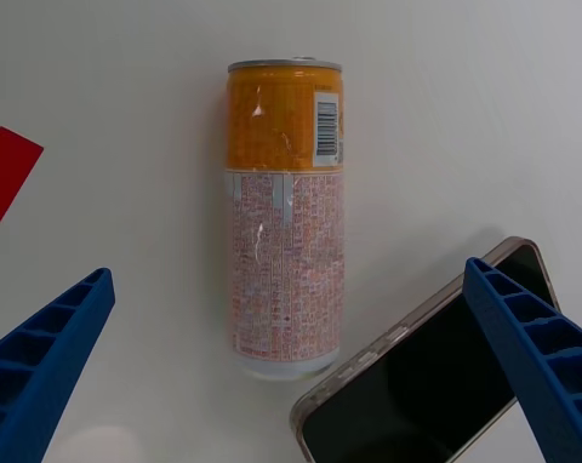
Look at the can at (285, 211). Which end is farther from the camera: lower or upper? lower
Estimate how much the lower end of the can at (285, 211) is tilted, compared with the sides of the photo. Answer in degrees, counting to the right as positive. 0
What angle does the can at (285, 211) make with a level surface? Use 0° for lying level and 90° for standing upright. 1 degree
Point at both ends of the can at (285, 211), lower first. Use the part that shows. (285, 378) and (285, 59)
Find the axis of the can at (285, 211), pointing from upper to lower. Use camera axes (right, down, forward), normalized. [0.00, 0.98, 0.19]
